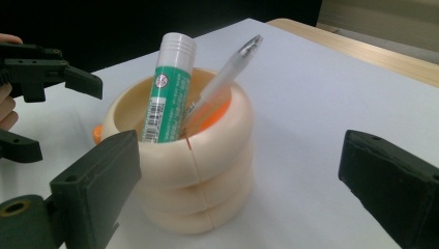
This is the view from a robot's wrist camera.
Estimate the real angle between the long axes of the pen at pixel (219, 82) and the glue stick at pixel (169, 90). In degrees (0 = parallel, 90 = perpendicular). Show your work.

Ends: upper (262, 37); lower (179, 124)
Axis, lower to upper (right, down, forward): [0.67, -0.63, -0.38]
Other ends: upper (180, 33); lower (158, 144)
Other axis, lower to upper: [0.14, -0.97, 0.21]
Result: 51°

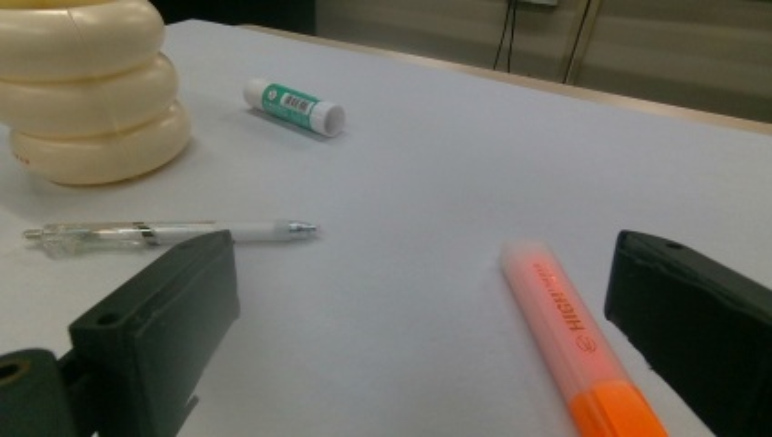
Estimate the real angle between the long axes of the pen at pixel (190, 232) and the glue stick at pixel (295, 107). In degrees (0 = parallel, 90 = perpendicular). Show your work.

Ends: left (24, 239); right (315, 227)
Axis, right to left (right, down, forward): [-1.00, 0.04, -0.09]
Other ends: right (343, 124); left (244, 88)
Other axis, left to right: [0.82, 0.38, -0.43]
Result: 40°

